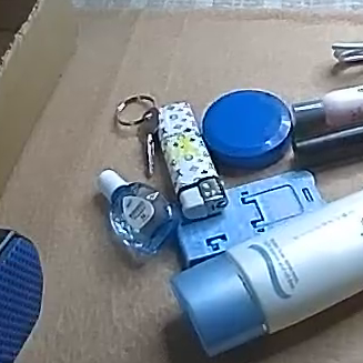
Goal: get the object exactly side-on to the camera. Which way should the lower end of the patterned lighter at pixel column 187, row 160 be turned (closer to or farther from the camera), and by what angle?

turn it 46° farther from the camera

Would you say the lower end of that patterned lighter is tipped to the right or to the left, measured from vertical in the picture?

to the right

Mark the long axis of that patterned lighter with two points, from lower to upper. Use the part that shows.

column 207, row 217 and column 168, row 103

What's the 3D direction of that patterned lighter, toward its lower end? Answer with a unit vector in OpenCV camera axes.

x=0.22, y=0.68, z=-0.70

